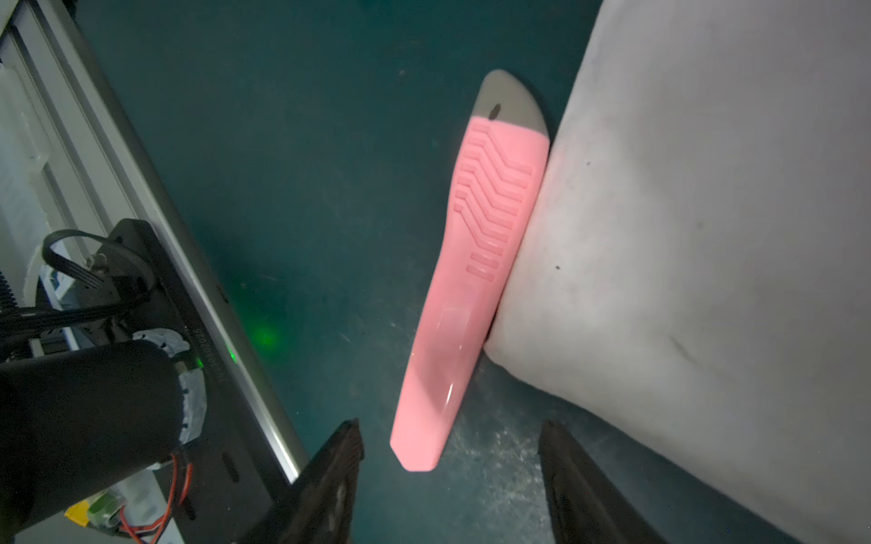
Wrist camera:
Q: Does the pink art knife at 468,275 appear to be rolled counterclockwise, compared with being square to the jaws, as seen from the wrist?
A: no
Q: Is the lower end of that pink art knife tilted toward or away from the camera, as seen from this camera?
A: away from the camera
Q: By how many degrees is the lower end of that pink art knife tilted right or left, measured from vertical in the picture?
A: left by 16 deg
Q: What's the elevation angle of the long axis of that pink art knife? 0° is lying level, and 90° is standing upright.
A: 2 deg
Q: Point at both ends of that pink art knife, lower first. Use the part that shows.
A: 411,471 and 527,76
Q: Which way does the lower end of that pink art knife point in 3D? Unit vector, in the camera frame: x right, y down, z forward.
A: (-0.28, 0.95, 0.15)
